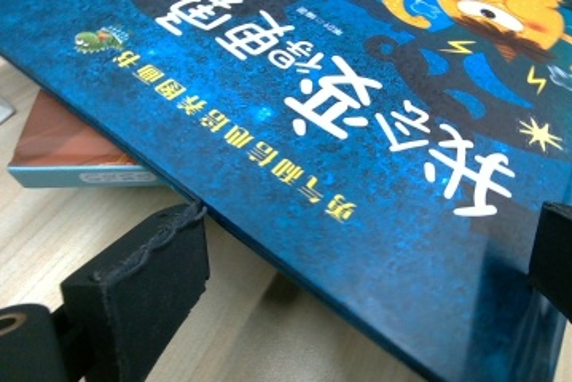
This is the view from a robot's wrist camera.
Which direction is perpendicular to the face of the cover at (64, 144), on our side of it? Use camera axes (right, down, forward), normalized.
x=0.07, y=-0.51, z=-0.86
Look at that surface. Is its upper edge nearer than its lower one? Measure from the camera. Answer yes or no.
no
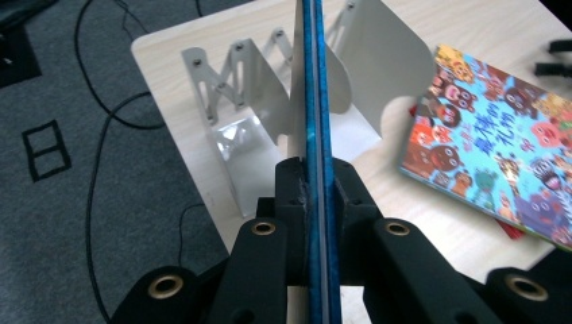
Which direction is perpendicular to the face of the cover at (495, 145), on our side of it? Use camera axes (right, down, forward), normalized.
x=0.13, y=-0.38, z=-0.92
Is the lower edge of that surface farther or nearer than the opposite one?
nearer
